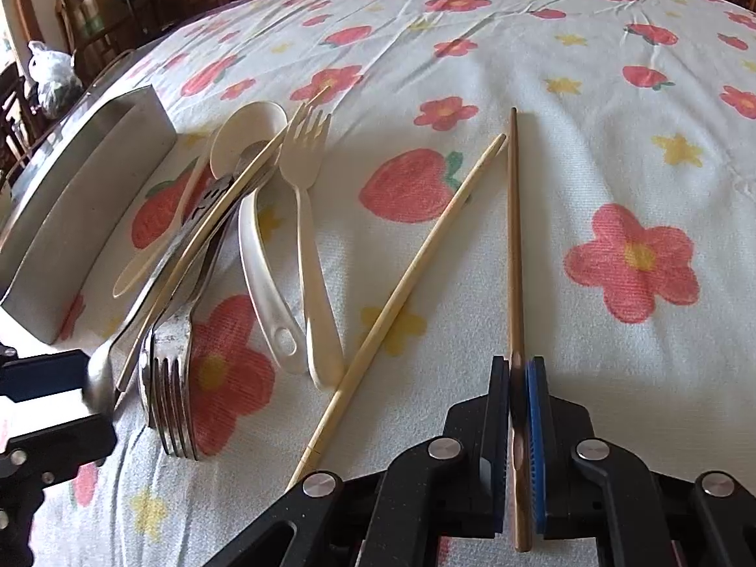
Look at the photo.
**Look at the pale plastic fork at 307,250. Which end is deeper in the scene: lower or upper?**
upper

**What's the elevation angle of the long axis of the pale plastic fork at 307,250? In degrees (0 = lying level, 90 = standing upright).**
0 deg

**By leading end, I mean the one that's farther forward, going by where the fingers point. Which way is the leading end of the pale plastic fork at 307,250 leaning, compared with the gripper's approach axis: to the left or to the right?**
left

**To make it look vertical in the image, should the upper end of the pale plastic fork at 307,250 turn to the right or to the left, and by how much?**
turn it 7 deg right

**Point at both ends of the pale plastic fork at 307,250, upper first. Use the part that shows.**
299,111 and 332,388

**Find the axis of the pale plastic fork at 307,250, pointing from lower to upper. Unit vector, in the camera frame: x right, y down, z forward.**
[-0.22, -0.77, 0.60]

